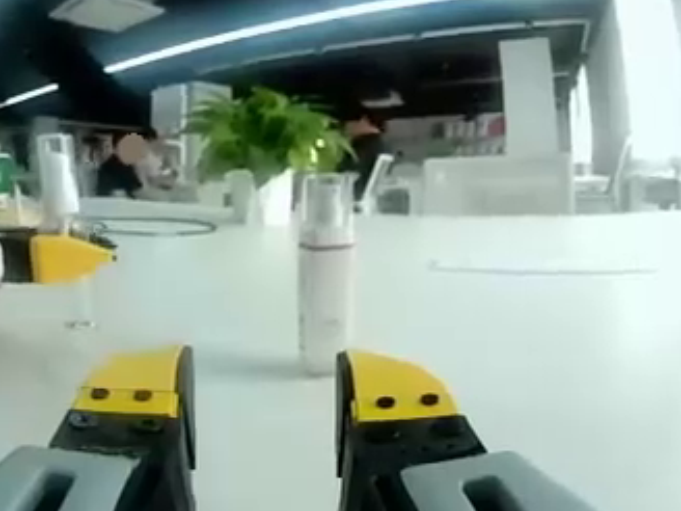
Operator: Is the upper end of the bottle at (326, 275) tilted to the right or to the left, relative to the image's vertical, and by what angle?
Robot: Right by 2°.
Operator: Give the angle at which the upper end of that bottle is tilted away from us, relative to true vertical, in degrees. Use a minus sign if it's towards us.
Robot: 4
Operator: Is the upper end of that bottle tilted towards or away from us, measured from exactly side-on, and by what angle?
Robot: Towards by 9°.
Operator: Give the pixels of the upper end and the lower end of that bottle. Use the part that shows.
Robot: (327, 175) and (322, 375)
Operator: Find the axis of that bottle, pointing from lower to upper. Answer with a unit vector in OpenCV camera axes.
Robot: x=0.02, y=-0.99, z=-0.11
